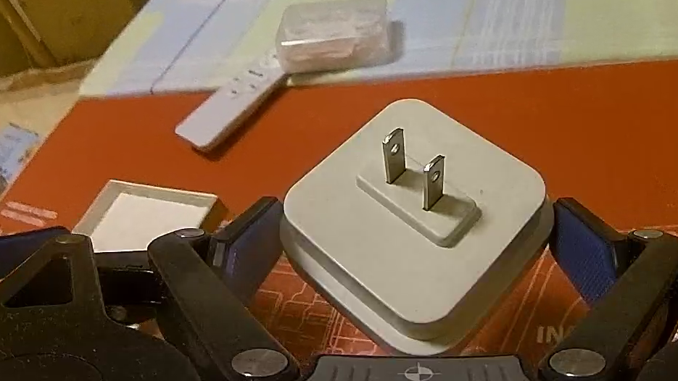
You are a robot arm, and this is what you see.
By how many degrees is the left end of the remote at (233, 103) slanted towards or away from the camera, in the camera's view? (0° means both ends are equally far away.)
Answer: 22° towards
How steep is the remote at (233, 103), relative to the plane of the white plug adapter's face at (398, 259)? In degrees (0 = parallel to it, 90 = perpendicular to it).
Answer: 2°
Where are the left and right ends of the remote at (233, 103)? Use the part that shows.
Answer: (187, 146) and (280, 60)
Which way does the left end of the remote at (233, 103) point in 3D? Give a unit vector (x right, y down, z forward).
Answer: [-0.59, 0.71, -0.39]
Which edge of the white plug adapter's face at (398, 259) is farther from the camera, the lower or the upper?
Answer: Upper
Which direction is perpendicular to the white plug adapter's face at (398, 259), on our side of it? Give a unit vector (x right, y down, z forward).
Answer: [-0.18, -0.62, -0.76]
